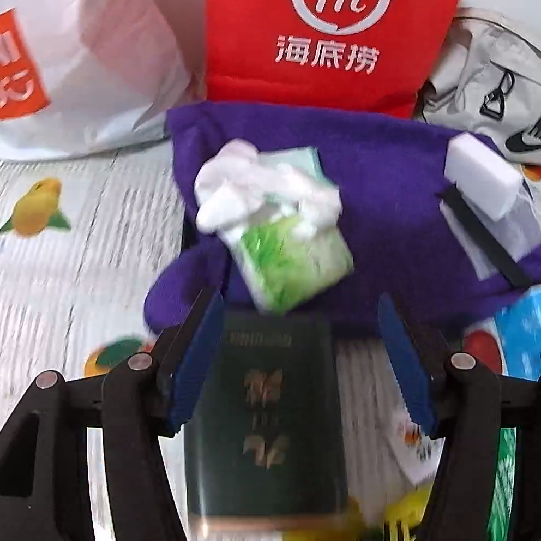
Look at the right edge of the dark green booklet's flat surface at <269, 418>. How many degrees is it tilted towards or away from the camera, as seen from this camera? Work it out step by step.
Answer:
Normal (right, down, forward): [0.09, -0.42, -0.90]
Result: away by 5 deg
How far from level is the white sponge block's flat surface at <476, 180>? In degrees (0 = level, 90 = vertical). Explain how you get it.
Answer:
Normal (right, down, forward): [-0.87, 0.44, -0.20]
Up: [0.10, -0.43, -0.90]
Result: 84 deg
